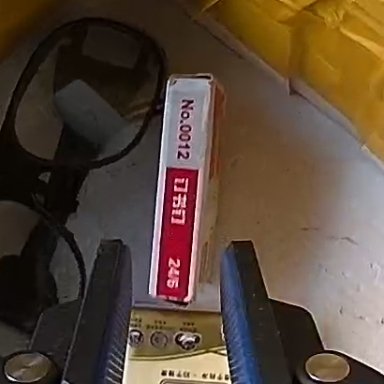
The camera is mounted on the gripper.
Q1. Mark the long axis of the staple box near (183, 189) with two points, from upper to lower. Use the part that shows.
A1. (194, 73) and (172, 305)

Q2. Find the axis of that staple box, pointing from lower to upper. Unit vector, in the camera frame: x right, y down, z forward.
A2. [0.09, -0.99, -0.06]

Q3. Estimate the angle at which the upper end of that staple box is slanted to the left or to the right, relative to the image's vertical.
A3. To the right by 5 degrees

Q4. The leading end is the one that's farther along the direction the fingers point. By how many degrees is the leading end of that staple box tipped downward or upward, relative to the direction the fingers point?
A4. Upward by 71 degrees

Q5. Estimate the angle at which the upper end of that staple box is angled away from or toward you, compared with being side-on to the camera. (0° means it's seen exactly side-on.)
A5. Toward me by 4 degrees

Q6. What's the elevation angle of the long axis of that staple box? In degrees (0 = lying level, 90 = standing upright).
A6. 10 degrees

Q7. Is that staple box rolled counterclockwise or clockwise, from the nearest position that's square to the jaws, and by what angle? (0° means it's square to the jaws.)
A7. Clockwise by 6 degrees

